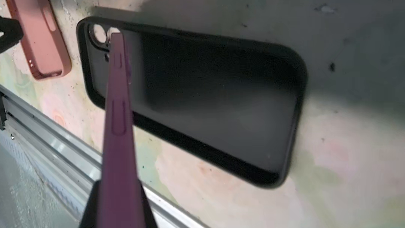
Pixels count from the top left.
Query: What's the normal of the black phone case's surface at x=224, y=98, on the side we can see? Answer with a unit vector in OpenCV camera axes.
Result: [-0.43, 0.49, -0.76]
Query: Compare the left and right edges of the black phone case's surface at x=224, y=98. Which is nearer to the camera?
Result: right
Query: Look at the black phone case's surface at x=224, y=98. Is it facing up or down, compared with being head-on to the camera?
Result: down
